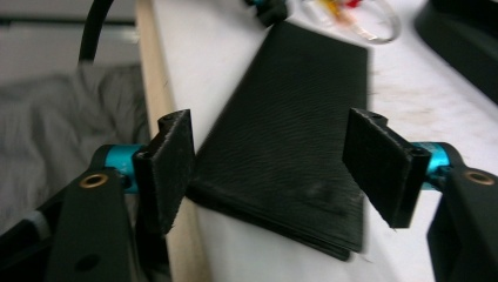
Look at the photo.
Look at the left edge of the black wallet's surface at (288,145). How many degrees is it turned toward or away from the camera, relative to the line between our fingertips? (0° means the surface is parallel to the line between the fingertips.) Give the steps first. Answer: Normal (right, down, forward): [0.16, -0.58, -0.80]
Line between the fingertips: [1.00, 0.01, 0.01]
Result: Toward by 9 degrees.
